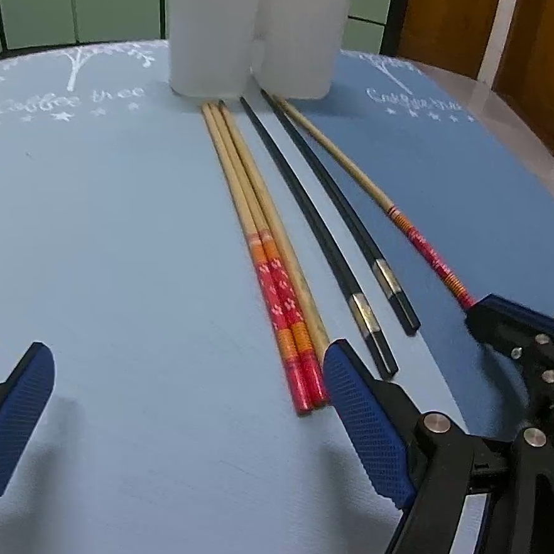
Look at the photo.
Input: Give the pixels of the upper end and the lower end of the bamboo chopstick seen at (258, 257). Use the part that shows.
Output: (204, 103) and (305, 413)
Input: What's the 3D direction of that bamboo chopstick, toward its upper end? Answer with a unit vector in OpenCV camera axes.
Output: [-0.27, -0.78, 0.57]
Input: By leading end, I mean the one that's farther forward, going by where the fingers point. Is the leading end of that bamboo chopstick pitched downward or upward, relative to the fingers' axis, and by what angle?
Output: 31 degrees upward
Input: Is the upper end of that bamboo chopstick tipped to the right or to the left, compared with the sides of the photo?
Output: to the left
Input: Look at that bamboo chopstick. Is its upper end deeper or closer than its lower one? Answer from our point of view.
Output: deeper
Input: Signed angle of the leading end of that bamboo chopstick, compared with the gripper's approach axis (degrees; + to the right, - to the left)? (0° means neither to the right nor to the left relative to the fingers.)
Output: -8
